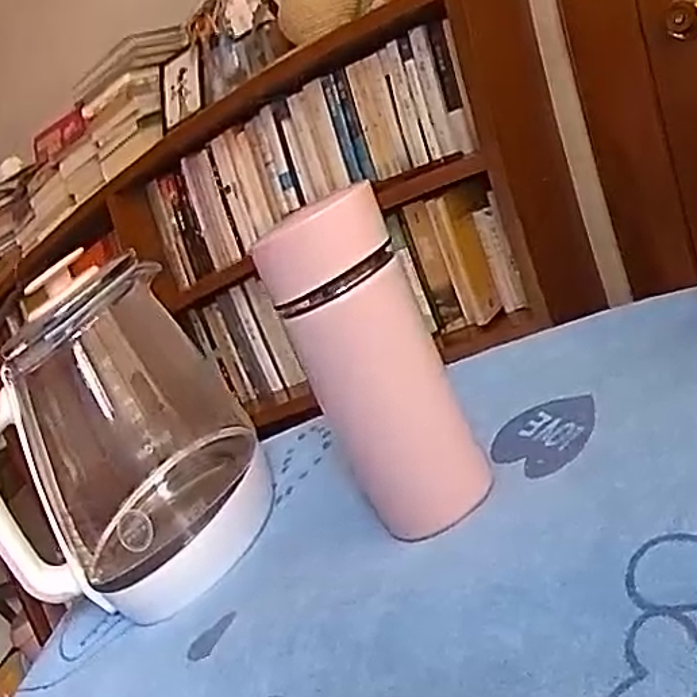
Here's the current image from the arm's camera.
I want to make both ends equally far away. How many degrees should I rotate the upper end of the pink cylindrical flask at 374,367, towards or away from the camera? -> Turn it away from the camera by 17°
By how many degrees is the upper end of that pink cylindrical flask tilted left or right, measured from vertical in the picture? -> Left by 22°
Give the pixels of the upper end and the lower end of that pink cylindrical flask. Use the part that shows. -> 315,202 and 447,527
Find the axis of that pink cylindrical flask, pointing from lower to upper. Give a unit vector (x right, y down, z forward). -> x=-0.41, y=-0.88, z=-0.25
